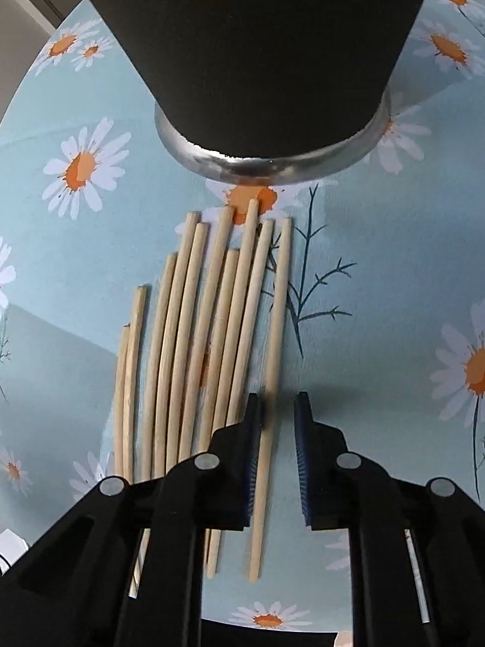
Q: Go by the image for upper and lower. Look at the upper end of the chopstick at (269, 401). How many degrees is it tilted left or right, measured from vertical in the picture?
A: 5 deg right.
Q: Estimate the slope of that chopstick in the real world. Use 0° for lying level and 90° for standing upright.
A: 0 deg.
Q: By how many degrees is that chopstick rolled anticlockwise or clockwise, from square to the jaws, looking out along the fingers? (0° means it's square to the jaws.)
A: 5 deg clockwise.
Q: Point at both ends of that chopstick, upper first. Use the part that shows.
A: (287, 217) and (252, 582)
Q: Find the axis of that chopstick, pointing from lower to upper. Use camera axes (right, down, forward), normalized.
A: [0.09, -0.99, -0.06]
